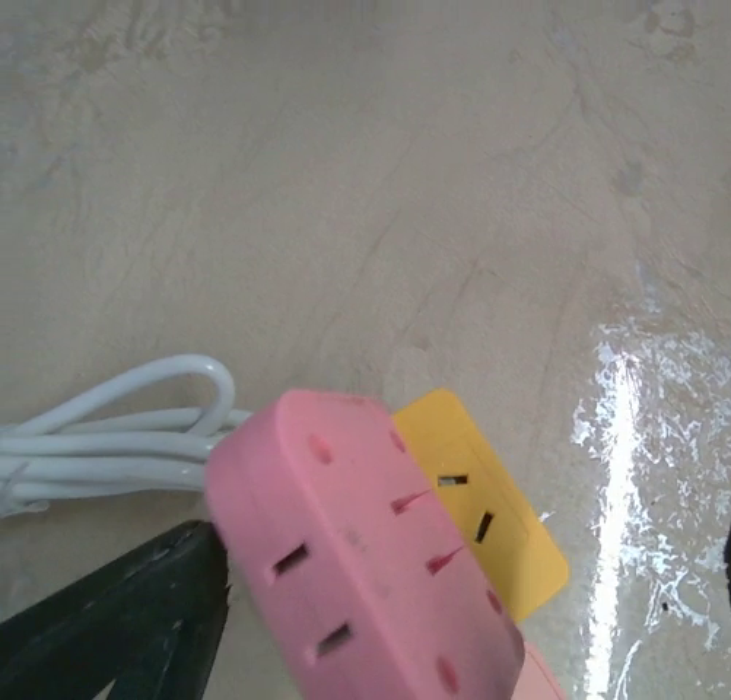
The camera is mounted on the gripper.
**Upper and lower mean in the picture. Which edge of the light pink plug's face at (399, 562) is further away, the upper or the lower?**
upper

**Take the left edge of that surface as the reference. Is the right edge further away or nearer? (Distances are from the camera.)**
further away

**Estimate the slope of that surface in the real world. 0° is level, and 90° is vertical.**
62 degrees

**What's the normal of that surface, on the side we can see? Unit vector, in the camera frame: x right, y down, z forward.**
[0.76, -0.59, -0.27]

